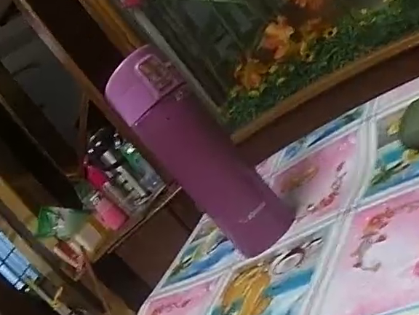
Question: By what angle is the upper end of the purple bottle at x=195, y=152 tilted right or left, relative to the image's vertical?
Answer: Left by 40 deg.

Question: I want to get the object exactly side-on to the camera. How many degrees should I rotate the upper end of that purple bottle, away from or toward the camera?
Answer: Turn it away from the camera by 7 deg.

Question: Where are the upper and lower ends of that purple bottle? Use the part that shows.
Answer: x=121, y=61 and x=273, y=244

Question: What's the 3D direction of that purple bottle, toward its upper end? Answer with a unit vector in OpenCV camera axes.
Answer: [-0.64, -0.76, -0.14]

